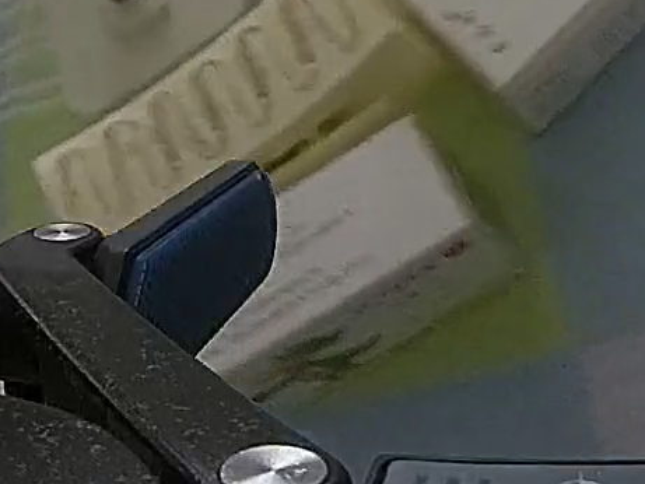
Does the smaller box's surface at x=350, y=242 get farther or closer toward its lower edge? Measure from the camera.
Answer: Closer
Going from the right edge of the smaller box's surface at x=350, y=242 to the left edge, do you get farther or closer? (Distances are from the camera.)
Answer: Farther
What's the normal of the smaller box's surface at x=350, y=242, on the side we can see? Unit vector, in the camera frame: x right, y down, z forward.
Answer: (-0.41, -0.19, -0.89)
